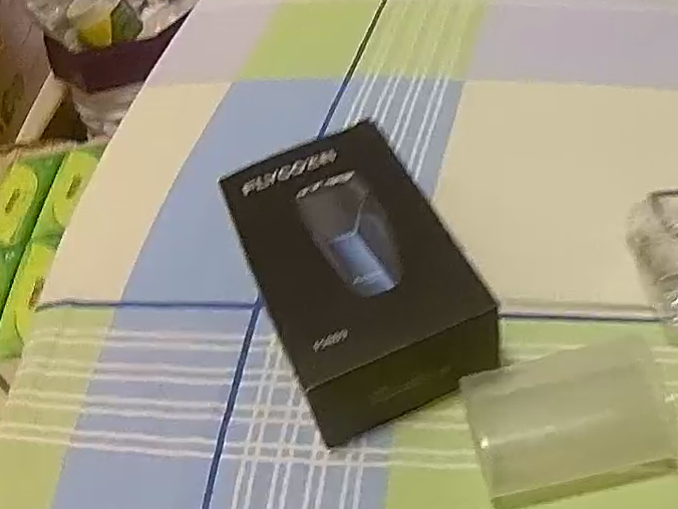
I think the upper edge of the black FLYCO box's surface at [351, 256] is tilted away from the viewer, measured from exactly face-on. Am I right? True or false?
True.

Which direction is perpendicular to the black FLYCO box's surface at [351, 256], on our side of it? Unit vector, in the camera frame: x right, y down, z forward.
[-0.15, -0.65, -0.74]

